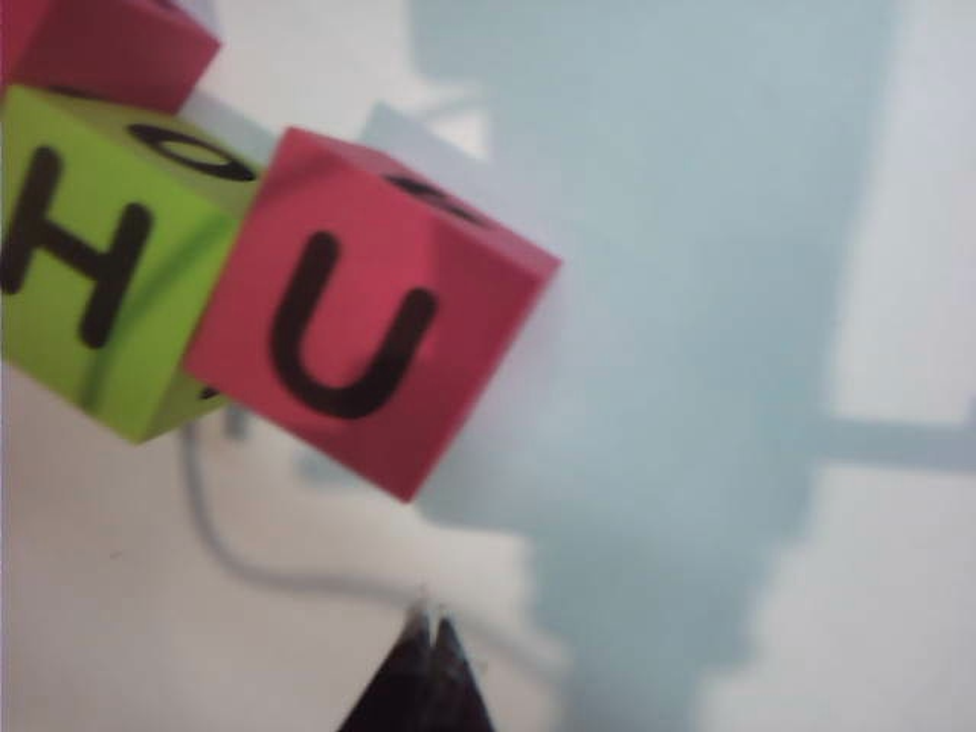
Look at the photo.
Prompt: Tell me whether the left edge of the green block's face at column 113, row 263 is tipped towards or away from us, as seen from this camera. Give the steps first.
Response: Normal (right, down, forward): [-0.17, 0.21, -0.96]
Result: Away from us

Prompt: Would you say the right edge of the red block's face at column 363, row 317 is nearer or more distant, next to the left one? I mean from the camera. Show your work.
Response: Normal (right, down, forward): [-0.19, 0.20, -0.96]
Result: Nearer

